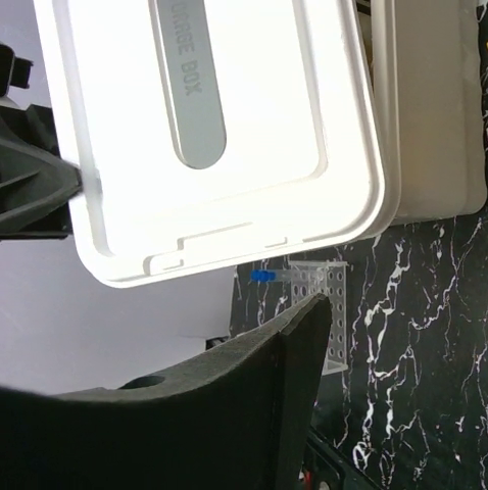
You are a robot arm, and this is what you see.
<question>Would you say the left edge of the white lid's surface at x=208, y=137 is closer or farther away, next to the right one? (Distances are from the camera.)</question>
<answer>Farther away.</answer>
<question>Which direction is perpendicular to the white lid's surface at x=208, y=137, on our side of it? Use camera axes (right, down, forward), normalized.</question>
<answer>x=-0.56, y=-0.01, z=-0.83</answer>
